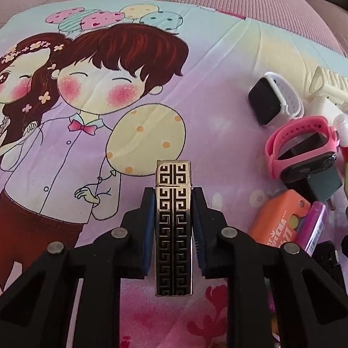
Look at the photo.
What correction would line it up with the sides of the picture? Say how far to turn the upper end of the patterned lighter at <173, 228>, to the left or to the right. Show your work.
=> Ends: upper <171, 160>; lower <175, 296>
Result: Turn it to the right by 1 degree
